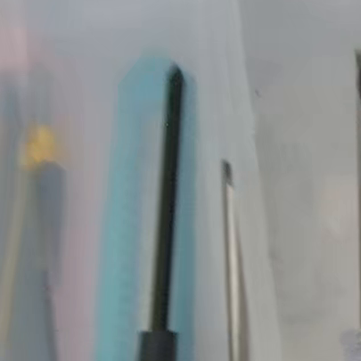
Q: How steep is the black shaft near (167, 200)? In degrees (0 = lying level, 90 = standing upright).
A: 4°
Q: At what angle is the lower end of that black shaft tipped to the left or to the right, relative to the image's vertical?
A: 4° to the left
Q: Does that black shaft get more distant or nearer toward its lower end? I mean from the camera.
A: nearer
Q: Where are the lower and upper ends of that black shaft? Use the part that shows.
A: (158, 330) and (177, 68)
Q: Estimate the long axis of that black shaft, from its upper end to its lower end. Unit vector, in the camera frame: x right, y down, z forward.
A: x=-0.09, y=0.96, z=-0.27
